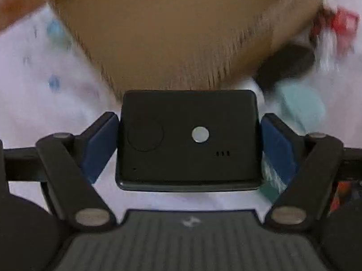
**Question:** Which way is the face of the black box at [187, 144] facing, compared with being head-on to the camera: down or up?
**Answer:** Up.

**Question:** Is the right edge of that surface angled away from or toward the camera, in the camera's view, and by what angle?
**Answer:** Toward the camera by 2°.

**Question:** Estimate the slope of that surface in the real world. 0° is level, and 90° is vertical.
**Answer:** 7°.

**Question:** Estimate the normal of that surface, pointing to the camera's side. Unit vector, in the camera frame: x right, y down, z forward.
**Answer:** x=-0.05, y=-0.32, z=-0.95

